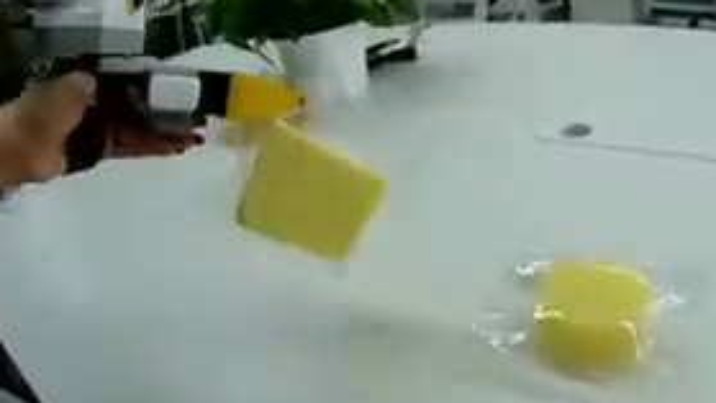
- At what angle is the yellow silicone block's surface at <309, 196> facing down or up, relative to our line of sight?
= 10 degrees down
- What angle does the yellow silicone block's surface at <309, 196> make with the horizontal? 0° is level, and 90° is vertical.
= 74 degrees
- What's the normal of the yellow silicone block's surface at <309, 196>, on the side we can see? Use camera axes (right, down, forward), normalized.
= (0.09, 0.18, -0.98)
